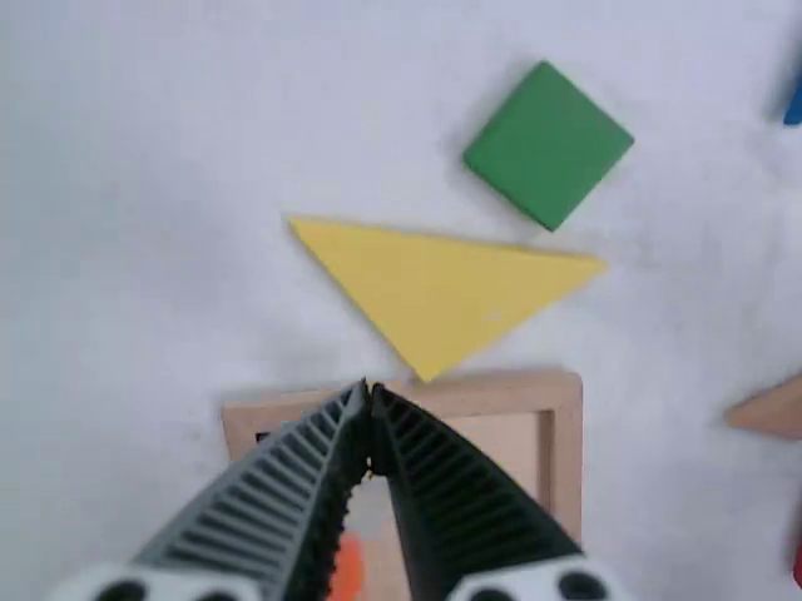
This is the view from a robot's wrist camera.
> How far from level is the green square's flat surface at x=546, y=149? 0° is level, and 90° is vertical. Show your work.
Normal (right, down, forward): (0.00, 0.36, -0.93)
Up: (-0.02, 0.41, -0.91)
Result: 3 degrees
